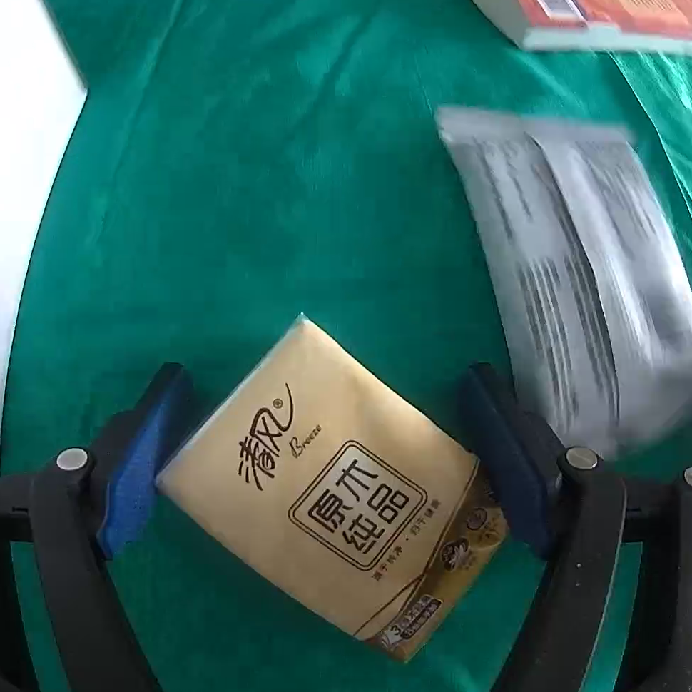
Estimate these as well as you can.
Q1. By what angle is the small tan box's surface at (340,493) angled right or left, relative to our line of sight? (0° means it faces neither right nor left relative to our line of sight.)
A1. 2 degrees right.

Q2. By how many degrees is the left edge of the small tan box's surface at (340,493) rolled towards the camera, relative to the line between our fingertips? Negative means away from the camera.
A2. -1

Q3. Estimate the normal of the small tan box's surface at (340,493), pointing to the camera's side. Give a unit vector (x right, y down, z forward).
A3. x=0.04, y=-0.25, z=-0.97

